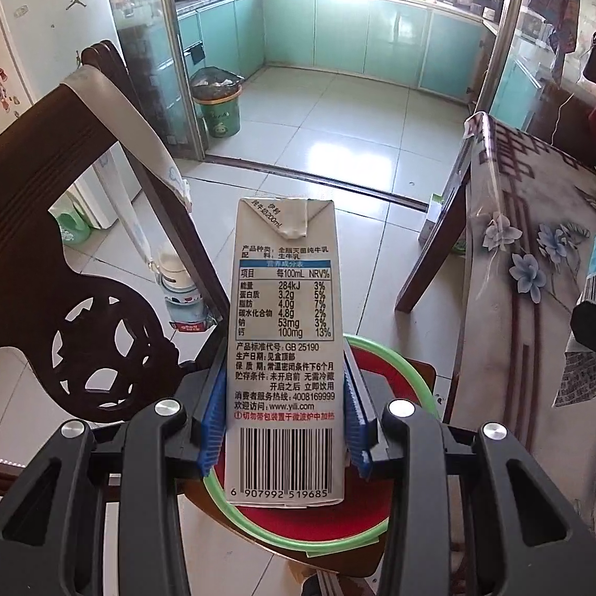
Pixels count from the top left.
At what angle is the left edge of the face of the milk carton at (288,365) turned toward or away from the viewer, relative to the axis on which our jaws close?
1 deg toward the viewer
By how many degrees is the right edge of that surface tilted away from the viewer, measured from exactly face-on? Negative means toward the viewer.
2
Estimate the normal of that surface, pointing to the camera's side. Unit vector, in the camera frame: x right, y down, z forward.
[0.07, -0.29, -0.95]
